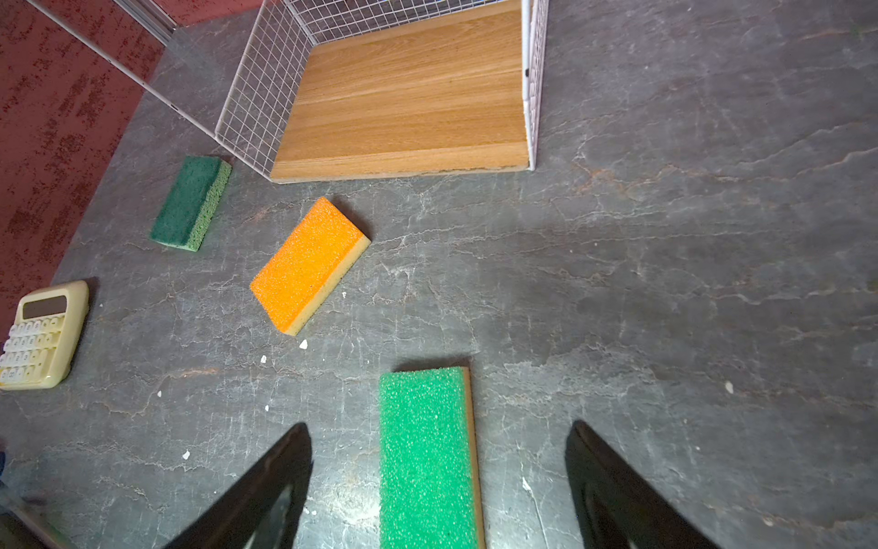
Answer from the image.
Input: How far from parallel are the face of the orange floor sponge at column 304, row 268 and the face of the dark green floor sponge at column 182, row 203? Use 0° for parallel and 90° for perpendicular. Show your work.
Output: Normal (right, down, forward): [-0.29, -0.27, -0.92]
Other normal: [-0.30, -0.28, -0.91]
Result: 1 degree
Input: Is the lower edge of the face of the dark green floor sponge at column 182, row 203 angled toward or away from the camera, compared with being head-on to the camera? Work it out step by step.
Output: Normal (right, down, forward): [-0.30, -0.28, -0.91]
Result: toward
